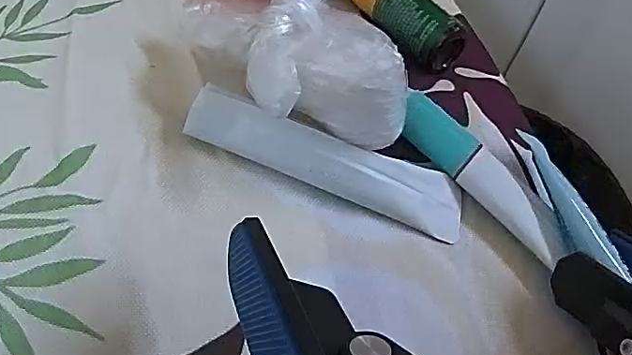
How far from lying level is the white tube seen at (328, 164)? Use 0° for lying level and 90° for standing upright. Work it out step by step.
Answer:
Ends: left (190, 108); right (465, 220)
Axis, right to left (right, down, forward): (-0.92, -0.37, -0.14)
Up: (0.30, -0.60, -0.74)
Result: 3°
